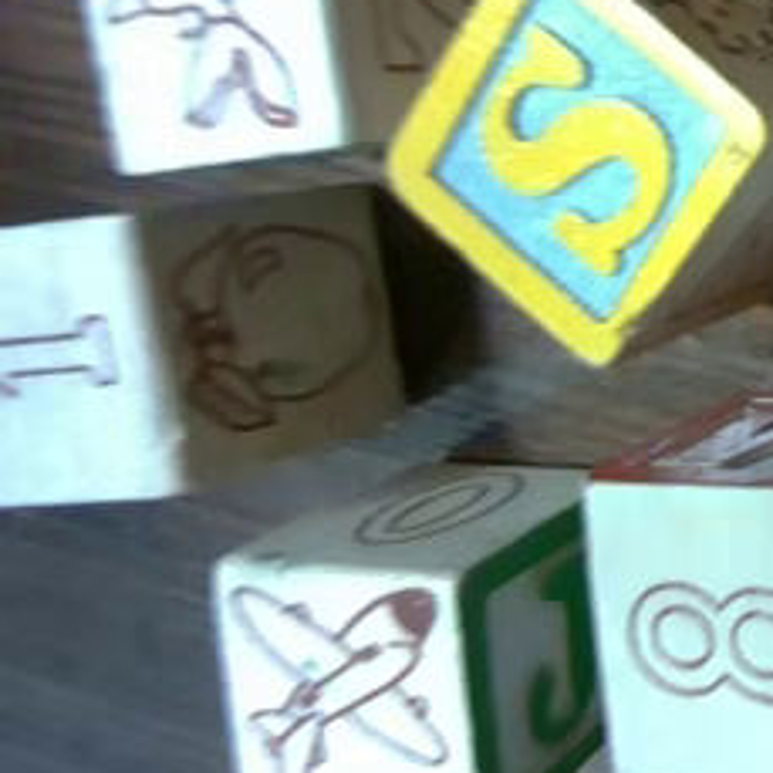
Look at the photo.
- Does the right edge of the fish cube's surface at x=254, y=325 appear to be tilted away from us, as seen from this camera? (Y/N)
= Y
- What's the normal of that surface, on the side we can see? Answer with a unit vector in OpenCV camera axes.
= (0.68, -0.02, -0.73)
